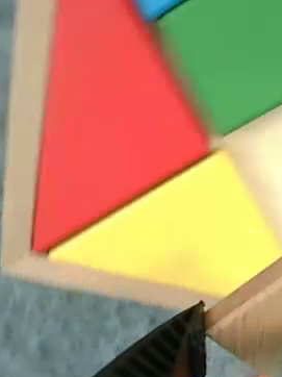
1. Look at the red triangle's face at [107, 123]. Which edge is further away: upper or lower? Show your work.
Normal (right, down, forward): x=-0.18, y=0.35, z=-0.92
Result: lower
